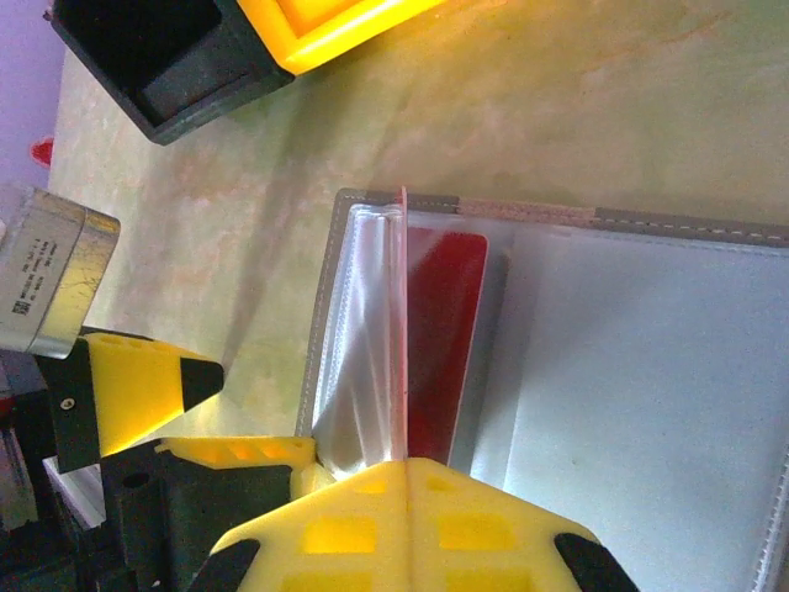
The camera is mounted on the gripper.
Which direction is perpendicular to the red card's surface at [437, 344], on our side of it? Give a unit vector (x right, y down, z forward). (-0.65, -0.13, -0.75)
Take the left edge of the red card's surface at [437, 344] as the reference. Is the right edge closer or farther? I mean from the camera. closer
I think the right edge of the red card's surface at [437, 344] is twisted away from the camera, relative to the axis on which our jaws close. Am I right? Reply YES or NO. NO
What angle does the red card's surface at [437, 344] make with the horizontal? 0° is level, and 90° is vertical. 3 degrees
